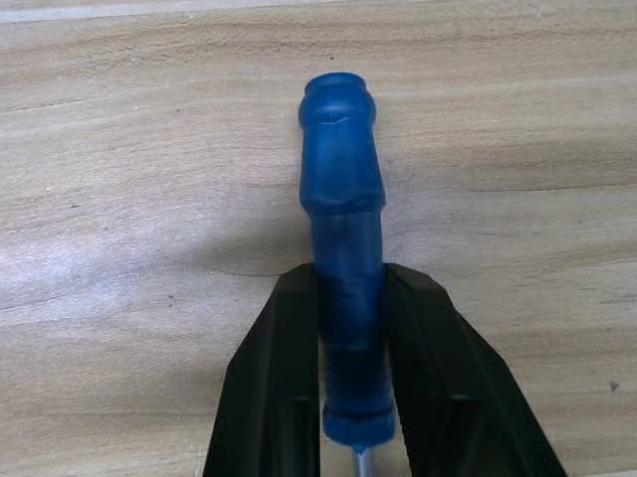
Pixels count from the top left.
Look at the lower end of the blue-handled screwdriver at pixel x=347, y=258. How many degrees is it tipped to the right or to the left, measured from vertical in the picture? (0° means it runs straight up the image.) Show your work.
Ends: lower x=361, y=453; upper x=333, y=72
Result: 4 degrees to the right

